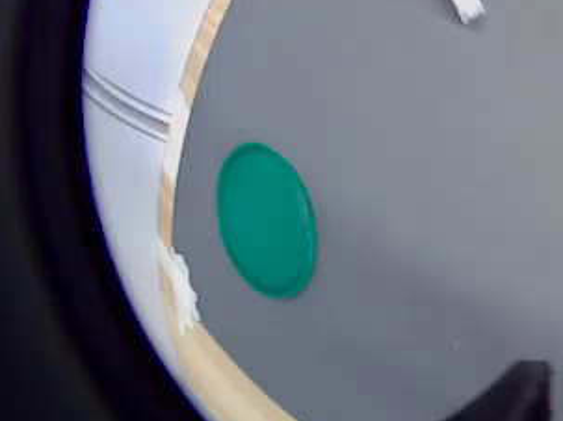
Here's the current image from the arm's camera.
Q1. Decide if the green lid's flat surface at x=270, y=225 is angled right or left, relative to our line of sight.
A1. Left

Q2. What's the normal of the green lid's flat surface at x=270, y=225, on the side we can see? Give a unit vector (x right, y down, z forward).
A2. x=-0.58, y=-0.01, z=-0.82

